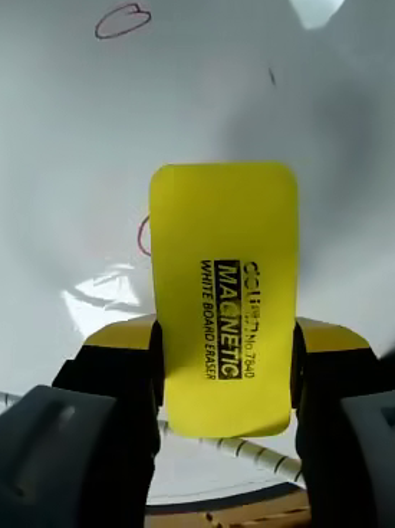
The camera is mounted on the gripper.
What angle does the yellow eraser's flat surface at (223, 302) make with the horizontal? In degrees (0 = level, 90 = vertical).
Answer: 4°
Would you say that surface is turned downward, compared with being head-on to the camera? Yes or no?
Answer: yes
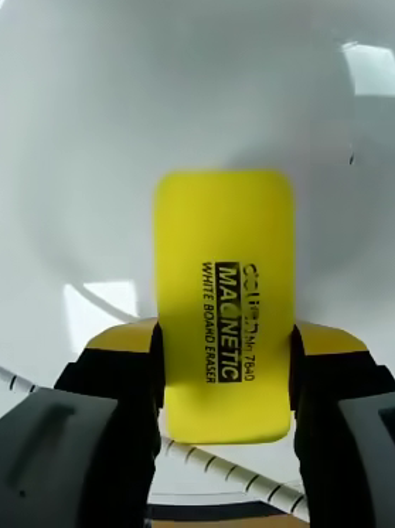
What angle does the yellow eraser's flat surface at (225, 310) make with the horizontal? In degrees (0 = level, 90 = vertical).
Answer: 3°
